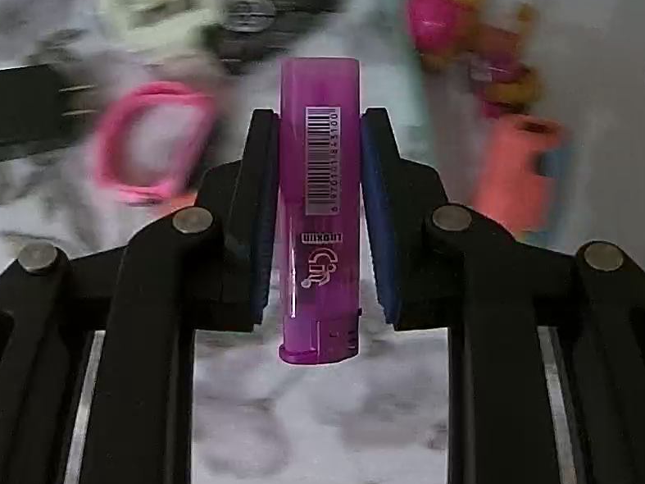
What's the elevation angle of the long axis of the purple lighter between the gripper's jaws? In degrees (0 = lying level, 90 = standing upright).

6 degrees

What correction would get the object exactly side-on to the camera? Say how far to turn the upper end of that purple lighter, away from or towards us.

turn it 3 degrees away from us

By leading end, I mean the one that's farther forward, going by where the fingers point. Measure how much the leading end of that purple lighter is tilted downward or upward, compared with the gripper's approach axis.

53 degrees upward

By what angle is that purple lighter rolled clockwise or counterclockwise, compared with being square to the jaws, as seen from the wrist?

1 degree clockwise

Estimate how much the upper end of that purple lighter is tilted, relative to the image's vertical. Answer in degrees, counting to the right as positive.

1

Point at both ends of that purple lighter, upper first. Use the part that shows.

column 322, row 58 and column 317, row 364

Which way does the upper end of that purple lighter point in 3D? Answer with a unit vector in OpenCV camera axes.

x=0.01, y=-0.99, z=-0.11

